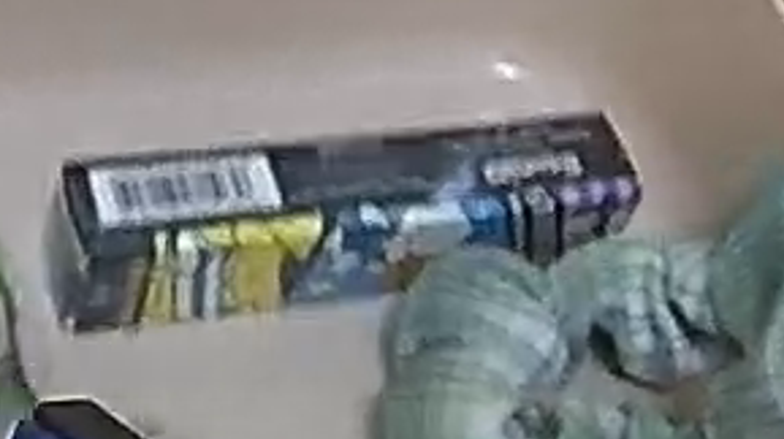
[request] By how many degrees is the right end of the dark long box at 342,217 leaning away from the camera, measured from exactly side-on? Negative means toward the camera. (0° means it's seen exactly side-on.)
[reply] 18
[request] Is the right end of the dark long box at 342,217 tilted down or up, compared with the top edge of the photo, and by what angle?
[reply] 11 degrees up
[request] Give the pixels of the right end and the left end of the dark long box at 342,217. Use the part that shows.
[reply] 634,159 and 47,268
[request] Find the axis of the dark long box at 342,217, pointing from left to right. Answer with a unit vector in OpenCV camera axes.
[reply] (0.93, -0.16, 0.32)
